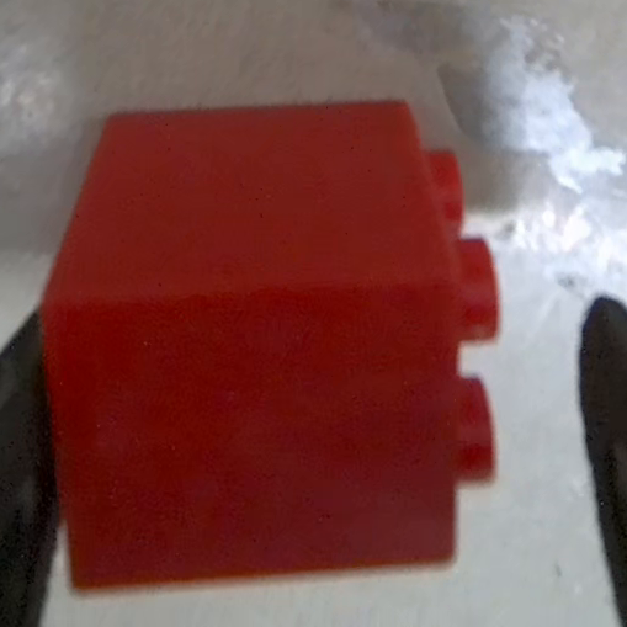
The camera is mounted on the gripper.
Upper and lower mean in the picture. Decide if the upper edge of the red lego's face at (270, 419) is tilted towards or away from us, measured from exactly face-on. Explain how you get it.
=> Normal (right, down, forward): [0.03, 0.58, -0.81]
Result: Towards us
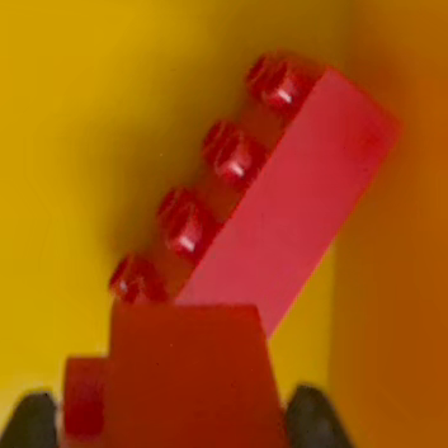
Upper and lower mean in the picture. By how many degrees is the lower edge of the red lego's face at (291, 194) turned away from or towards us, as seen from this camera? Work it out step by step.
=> Normal (right, down, forward): [0.20, 0.24, -0.95]
Result: 12° away from us
